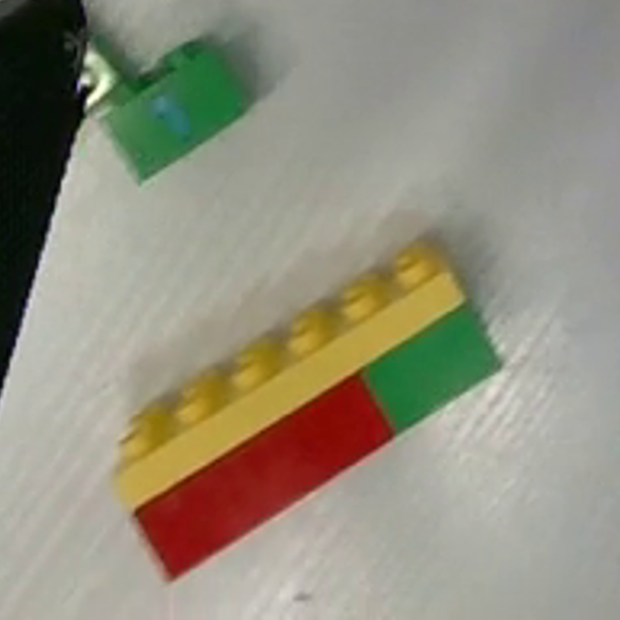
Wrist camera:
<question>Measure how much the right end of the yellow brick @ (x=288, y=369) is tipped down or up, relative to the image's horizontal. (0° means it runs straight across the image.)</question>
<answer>31 deg up</answer>
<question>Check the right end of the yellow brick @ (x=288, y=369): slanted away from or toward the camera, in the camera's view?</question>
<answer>toward the camera</answer>
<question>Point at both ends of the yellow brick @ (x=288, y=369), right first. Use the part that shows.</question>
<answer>(x=452, y=271) and (x=110, y=475)</answer>
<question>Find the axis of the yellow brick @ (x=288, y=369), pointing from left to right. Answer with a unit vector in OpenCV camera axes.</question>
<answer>(0.87, -0.48, -0.13)</answer>
